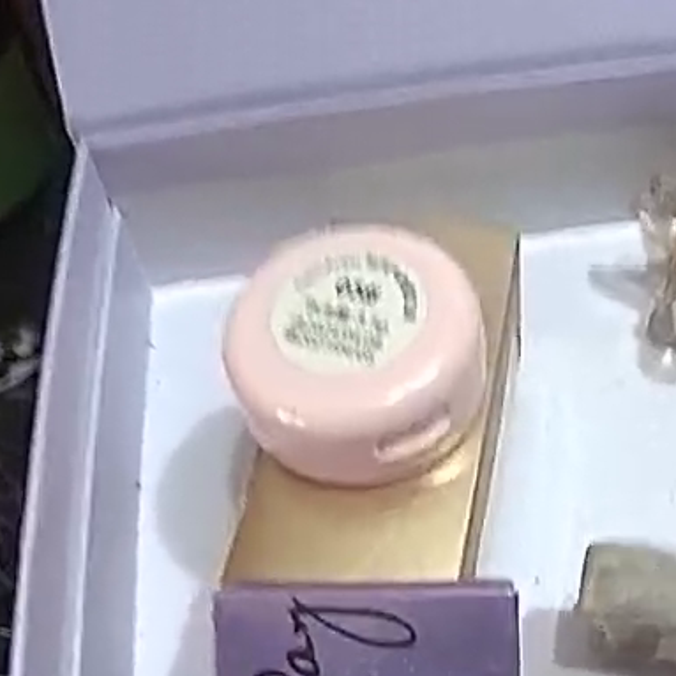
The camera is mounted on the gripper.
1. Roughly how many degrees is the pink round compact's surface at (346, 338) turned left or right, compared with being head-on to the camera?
9 deg left
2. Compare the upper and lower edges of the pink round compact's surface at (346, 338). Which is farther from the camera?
the upper edge
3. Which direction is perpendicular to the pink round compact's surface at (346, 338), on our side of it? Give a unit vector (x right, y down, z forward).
x=-0.13, y=-0.58, z=-0.80
